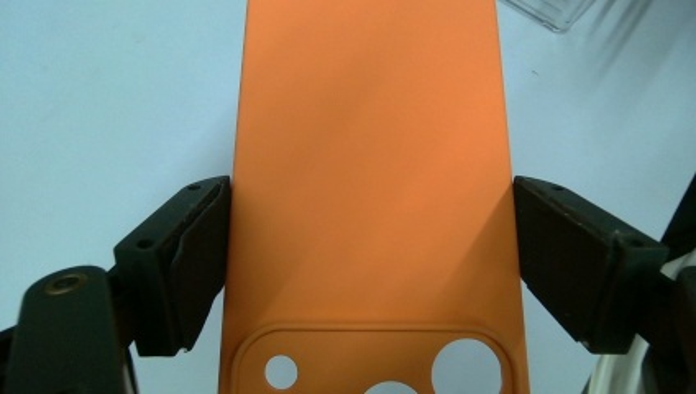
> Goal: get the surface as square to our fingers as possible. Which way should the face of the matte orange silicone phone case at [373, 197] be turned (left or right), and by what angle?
Turn it 1° left.
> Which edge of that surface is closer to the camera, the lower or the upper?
Lower.
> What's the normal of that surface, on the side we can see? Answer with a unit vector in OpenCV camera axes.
[0.02, -0.18, -0.98]
